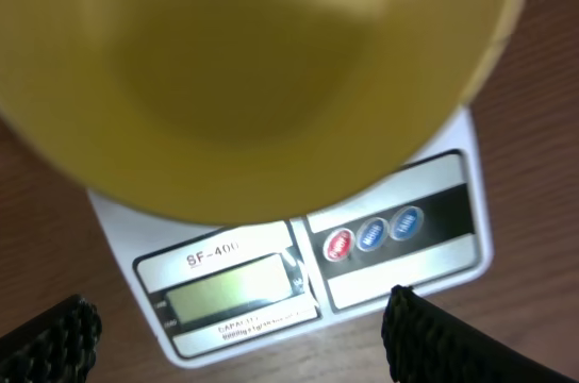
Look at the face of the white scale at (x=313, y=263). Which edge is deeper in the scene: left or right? The right edge
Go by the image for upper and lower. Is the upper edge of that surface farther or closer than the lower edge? Closer
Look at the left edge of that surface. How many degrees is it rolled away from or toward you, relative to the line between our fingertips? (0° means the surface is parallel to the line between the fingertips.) 2 degrees toward me
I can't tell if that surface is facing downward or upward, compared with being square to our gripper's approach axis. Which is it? Upward
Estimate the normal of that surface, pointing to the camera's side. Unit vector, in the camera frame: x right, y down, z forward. (0.16, 0.26, -0.95)
